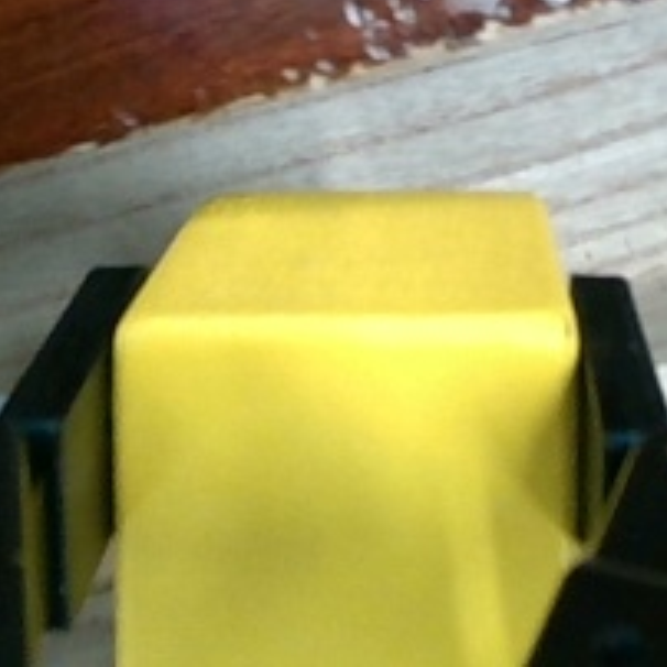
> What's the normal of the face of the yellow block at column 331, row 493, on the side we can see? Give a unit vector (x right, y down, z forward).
(-0.06, 0.35, -0.94)
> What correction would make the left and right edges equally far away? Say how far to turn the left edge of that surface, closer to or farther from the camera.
Turn it closer to the camera by 4 degrees
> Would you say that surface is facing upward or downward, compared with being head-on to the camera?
Down
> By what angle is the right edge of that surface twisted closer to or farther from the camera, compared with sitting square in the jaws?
Farther by 1 degree
